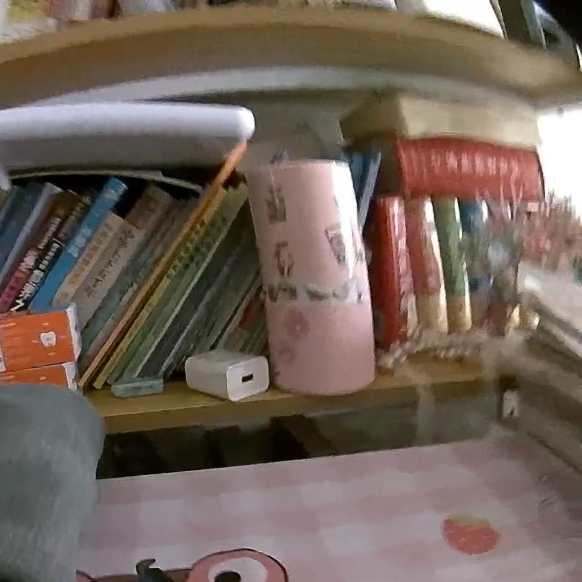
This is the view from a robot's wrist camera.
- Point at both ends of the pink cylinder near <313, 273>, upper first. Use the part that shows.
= <295, 153> and <320, 395>
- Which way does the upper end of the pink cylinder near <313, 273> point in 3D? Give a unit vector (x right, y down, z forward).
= [-0.06, -0.99, -0.09]
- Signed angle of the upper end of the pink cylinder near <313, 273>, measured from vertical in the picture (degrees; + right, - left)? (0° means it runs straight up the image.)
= -6
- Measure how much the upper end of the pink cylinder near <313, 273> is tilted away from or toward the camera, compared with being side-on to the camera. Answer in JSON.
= {"direction": "toward", "degrees": 4}
